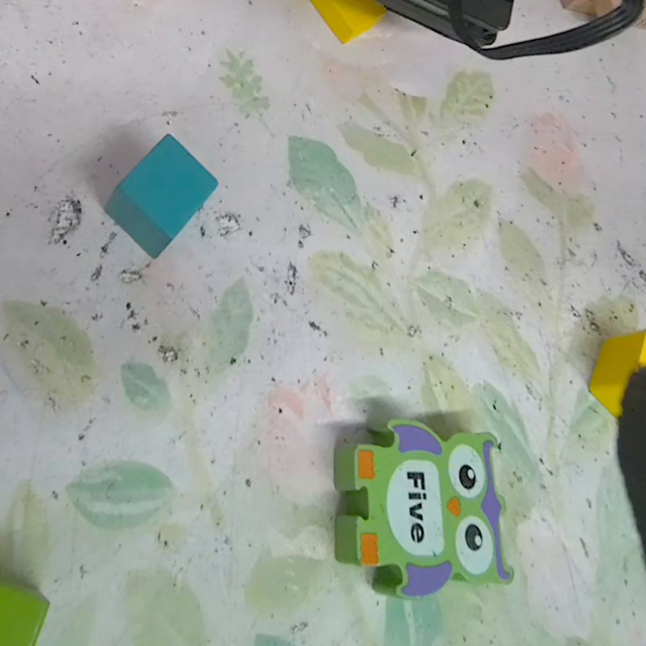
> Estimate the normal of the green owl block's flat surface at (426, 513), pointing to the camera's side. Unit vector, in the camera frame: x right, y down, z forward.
(0.43, -0.17, -0.89)
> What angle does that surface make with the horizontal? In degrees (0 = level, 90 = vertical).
0°
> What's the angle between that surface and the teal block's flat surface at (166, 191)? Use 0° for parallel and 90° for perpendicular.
2°
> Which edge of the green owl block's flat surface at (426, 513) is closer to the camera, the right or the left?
The left edge
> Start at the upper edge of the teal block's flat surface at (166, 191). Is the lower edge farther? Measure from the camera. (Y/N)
N
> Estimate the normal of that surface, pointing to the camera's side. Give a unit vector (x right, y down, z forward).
(0.42, -0.13, -0.90)
